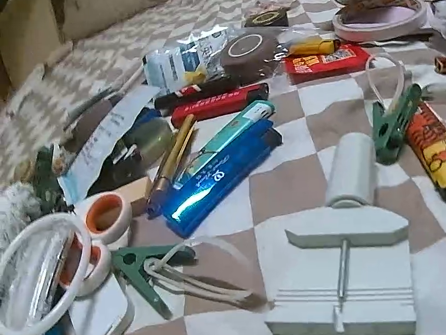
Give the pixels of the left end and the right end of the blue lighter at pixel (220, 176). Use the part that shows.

(169, 228) and (275, 128)

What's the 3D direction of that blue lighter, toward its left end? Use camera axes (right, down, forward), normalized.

[-0.72, 0.62, -0.32]

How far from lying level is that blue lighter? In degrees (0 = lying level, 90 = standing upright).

0°

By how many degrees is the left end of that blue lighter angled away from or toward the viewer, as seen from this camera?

18° toward the viewer

